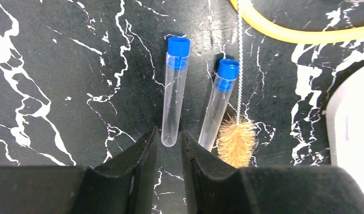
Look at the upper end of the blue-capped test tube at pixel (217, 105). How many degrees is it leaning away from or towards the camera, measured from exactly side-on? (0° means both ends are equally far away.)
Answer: 35° towards.
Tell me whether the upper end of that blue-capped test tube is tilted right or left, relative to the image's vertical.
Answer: Right.
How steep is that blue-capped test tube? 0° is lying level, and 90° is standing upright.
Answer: 2°.
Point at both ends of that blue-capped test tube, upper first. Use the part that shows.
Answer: (232, 59) and (203, 149)
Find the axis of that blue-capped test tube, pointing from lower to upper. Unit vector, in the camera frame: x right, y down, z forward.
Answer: x=0.15, y=-0.80, z=-0.58
